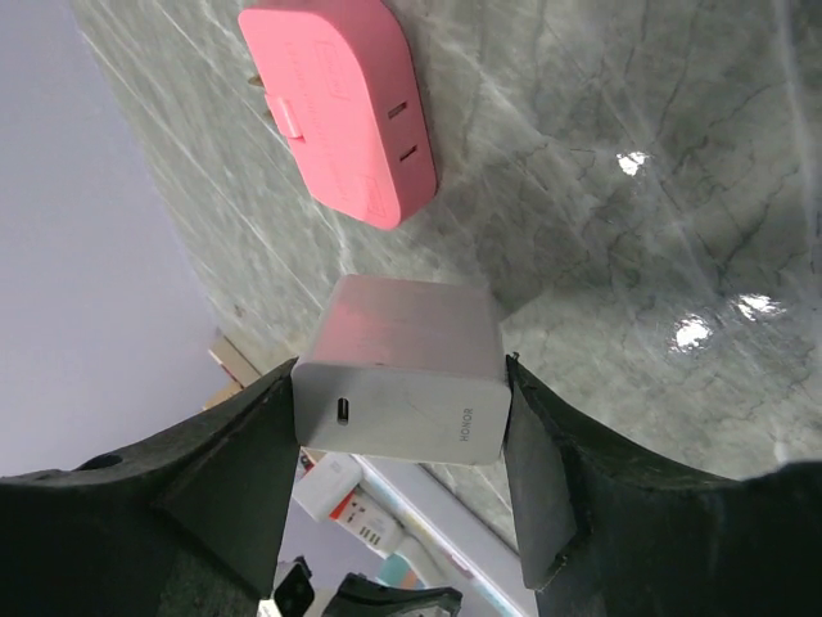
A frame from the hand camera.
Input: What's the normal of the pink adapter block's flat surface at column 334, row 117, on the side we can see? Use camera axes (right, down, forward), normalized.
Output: x=-0.66, y=0.65, z=-0.39
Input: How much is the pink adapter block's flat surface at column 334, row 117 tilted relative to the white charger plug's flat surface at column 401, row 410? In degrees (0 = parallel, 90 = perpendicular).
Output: 47°
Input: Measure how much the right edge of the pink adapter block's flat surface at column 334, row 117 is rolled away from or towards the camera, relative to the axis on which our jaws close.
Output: towards by 40°
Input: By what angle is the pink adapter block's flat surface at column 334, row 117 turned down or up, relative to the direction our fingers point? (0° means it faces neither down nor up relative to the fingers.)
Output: down by 7°
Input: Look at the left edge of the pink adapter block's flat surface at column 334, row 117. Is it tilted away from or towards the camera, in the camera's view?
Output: away
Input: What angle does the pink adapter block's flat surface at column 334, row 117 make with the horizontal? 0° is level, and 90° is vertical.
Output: 2°
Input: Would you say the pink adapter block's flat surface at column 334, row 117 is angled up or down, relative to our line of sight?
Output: down
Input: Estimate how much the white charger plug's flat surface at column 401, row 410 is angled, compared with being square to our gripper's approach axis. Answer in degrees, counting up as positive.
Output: 26
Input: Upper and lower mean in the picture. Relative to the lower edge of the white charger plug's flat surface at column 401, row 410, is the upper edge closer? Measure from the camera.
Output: yes
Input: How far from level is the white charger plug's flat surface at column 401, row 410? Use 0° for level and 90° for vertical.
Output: 47°
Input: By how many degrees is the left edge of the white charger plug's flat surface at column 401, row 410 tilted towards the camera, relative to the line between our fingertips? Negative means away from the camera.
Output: -4
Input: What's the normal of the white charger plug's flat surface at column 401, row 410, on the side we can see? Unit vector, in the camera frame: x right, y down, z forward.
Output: x=-0.09, y=0.41, z=-0.91
